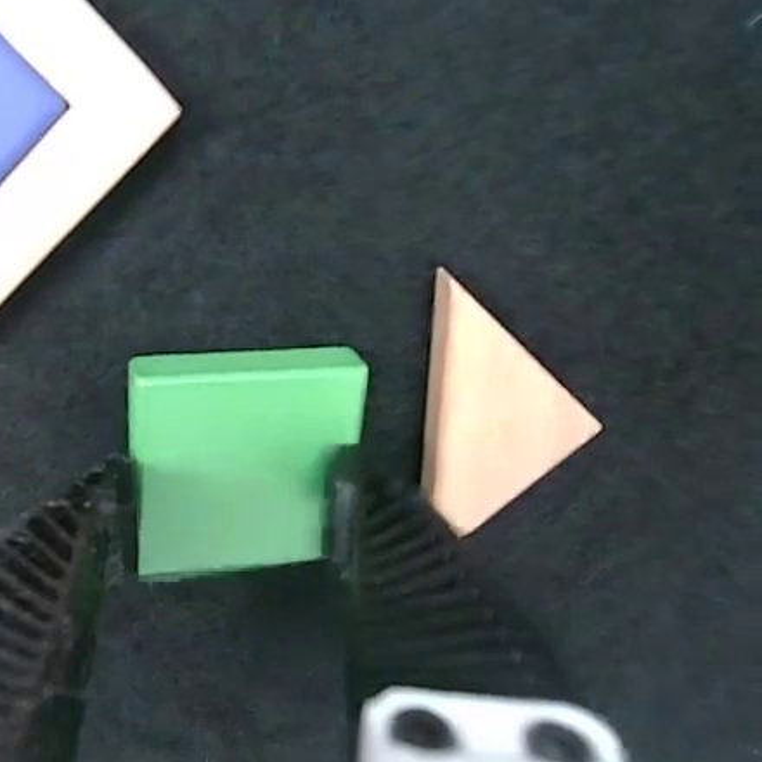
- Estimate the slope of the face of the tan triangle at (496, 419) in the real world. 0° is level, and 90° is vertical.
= 1°
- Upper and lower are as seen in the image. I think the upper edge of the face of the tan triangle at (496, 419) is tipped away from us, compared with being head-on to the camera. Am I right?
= no
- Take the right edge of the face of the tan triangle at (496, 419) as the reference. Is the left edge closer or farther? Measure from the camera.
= closer
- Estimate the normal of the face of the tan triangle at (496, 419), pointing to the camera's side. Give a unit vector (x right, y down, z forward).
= [0.27, 0.40, -0.87]
